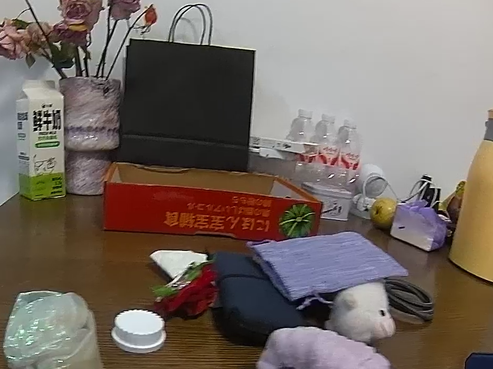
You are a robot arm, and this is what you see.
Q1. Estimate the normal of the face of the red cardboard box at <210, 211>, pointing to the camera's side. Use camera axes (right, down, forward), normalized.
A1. (0.25, 0.23, -0.94)

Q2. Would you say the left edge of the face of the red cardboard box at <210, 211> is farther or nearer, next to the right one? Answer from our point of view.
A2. Nearer

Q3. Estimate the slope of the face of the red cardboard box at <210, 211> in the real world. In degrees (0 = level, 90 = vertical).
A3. 87 deg

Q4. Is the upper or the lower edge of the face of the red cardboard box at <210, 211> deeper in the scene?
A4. Lower

